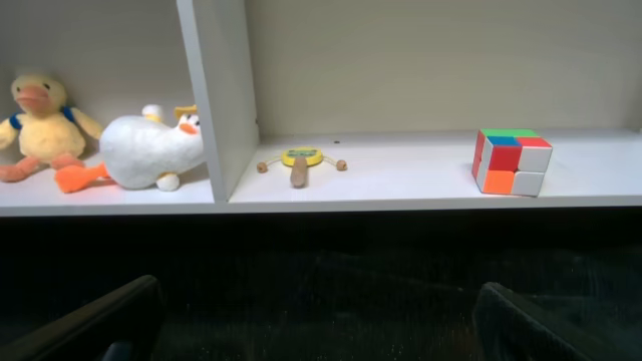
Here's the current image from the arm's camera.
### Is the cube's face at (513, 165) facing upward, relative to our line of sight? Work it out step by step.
Normal (right, down, forward): (-0.27, 0.33, -0.90)
Result: Nope

